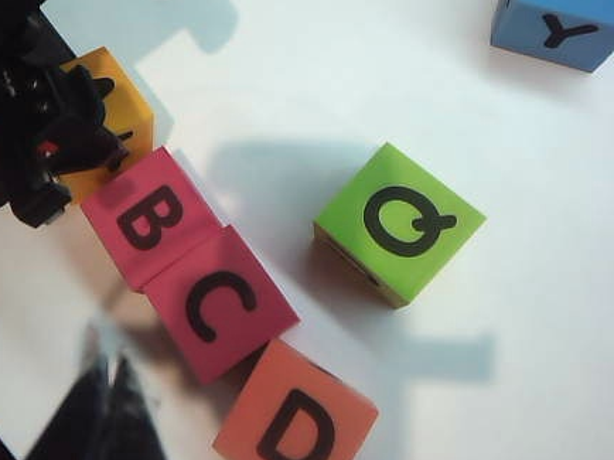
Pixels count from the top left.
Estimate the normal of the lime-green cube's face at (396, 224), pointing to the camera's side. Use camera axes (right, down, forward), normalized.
x=-0.01, y=-0.15, z=-0.99
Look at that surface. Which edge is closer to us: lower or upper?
The lower edge
